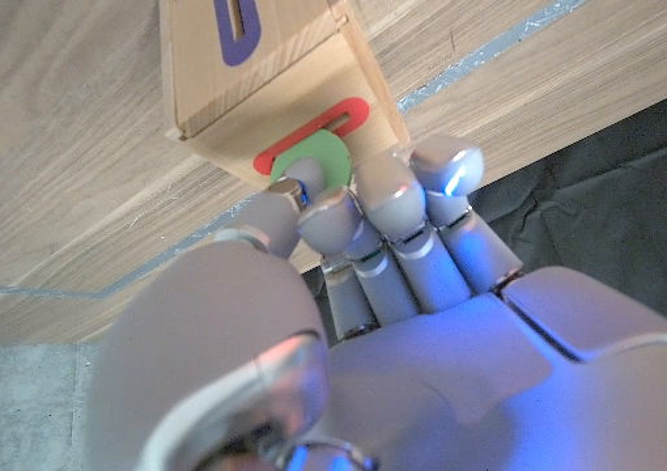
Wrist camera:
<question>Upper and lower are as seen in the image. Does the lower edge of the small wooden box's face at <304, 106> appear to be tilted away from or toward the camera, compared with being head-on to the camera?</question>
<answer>away from the camera</answer>
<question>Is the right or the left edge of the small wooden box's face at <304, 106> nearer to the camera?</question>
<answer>the left edge</answer>
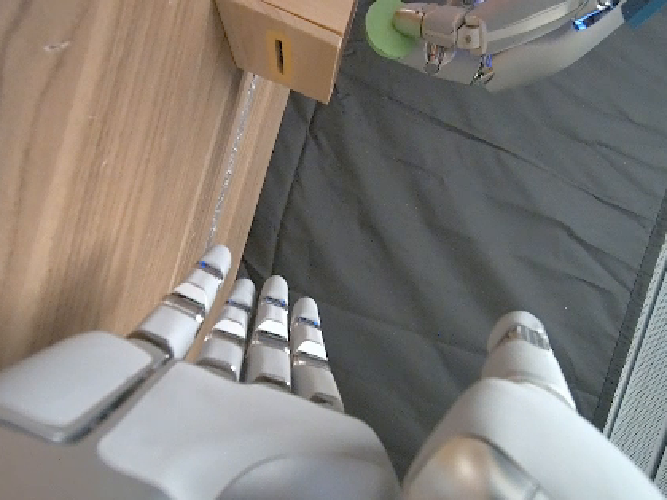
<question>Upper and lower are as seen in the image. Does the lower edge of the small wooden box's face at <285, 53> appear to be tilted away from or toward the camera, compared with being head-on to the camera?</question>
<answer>away from the camera</answer>
